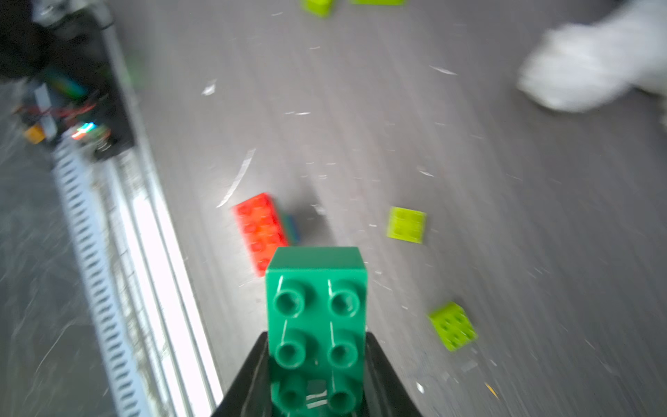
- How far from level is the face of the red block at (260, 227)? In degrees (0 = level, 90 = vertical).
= 4°
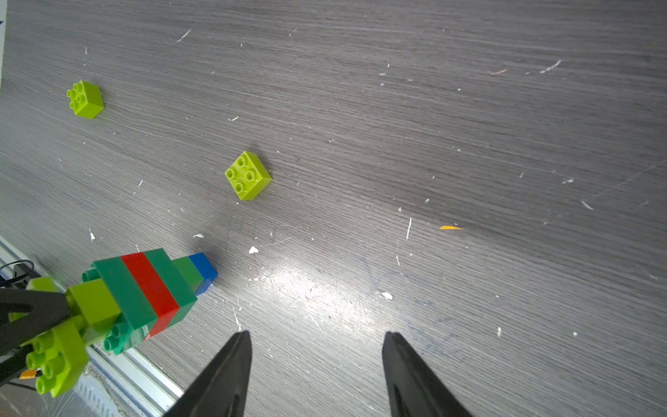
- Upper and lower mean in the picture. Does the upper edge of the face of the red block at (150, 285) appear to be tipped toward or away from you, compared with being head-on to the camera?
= Away
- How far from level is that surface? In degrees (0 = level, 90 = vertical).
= 88°
